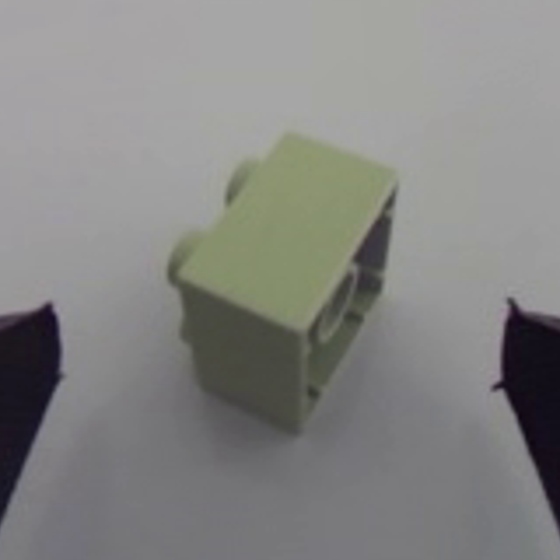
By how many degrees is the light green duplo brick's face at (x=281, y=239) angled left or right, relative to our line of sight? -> 1 degree left
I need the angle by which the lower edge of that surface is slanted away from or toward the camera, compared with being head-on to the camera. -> 35 degrees toward
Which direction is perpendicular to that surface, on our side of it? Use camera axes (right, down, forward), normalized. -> (-0.01, -0.53, -0.85)
